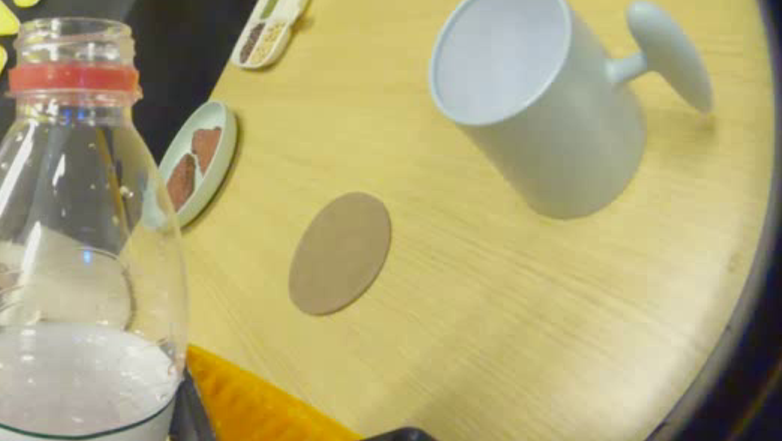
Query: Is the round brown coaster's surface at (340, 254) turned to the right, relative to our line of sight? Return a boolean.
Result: false
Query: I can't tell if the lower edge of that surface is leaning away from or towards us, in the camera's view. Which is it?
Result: towards us
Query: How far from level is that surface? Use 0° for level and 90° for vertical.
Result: 1 degree
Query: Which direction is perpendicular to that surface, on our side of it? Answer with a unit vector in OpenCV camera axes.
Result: (-0.63, -0.41, -0.66)
